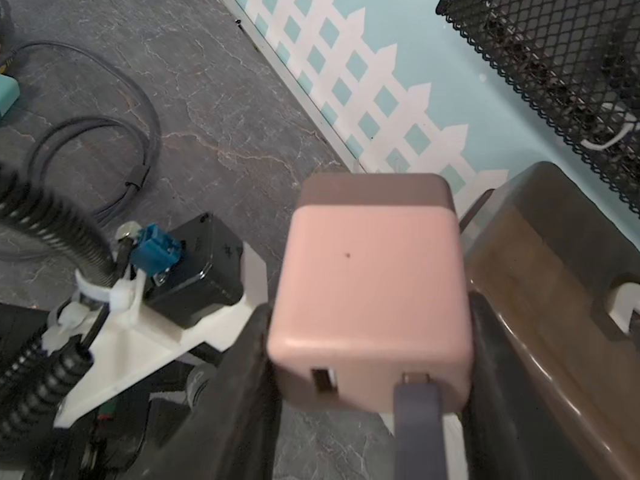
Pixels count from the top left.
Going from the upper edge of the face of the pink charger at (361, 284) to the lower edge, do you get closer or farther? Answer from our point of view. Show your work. Normal (right, down, forward): [-0.14, -0.55, -0.82]
Result: closer
